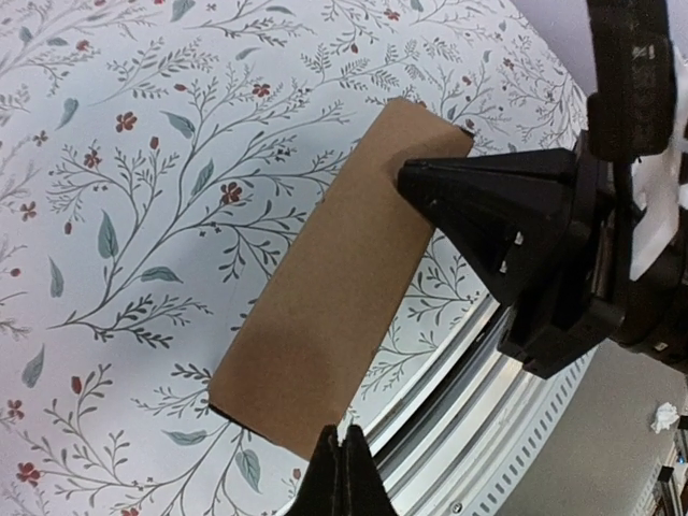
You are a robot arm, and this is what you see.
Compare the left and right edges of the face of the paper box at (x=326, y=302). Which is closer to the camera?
the left edge
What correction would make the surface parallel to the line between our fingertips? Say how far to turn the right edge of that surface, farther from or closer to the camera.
turn it closer to the camera by 13°
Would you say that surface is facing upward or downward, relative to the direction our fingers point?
upward
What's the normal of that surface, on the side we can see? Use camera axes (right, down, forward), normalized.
x=0.23, y=-0.22, z=-0.95
